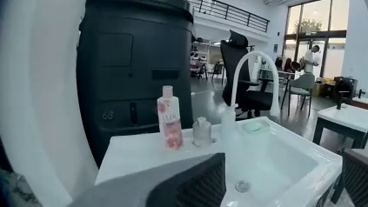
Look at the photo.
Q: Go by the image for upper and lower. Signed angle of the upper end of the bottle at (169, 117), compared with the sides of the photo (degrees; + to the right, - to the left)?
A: -7
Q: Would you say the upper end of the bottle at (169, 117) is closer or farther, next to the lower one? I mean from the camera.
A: closer
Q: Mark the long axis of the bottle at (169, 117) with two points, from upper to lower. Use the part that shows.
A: (166, 85) and (174, 149)
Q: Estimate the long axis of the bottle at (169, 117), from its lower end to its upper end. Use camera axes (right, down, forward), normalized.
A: x=-0.06, y=-0.96, z=-0.27
